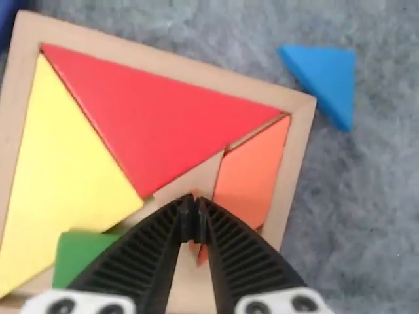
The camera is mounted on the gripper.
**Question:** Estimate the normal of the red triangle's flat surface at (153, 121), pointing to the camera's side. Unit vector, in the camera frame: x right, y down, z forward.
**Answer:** (0.17, 0.13, -0.98)

